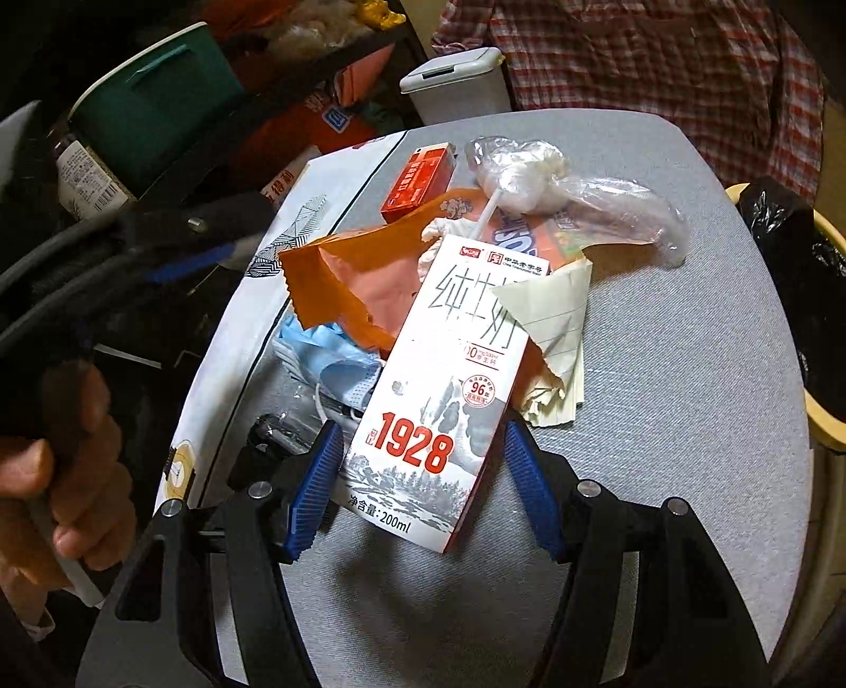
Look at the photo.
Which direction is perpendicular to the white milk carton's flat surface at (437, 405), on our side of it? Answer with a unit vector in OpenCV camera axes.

[-0.18, -0.32, -0.93]

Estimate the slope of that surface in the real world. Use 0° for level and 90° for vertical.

16 deg.

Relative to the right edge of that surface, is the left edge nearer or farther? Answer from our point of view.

Farther.

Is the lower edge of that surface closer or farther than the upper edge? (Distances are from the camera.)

Closer.

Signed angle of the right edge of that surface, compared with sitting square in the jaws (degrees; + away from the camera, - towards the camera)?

-11

